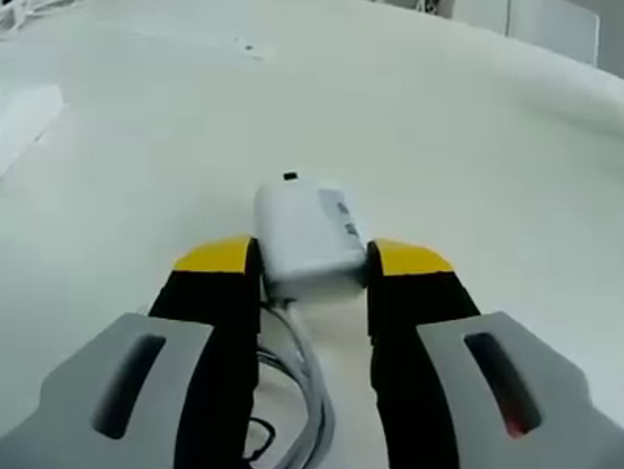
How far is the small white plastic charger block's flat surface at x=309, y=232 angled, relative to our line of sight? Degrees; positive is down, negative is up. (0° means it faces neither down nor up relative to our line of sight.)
-44
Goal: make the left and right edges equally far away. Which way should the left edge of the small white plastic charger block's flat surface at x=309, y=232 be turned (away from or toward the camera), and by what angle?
turn it toward the camera by 1°
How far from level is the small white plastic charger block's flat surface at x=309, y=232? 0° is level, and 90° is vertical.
10°
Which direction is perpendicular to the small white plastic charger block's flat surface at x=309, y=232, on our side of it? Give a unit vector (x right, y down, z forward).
[-0.01, -0.69, -0.72]
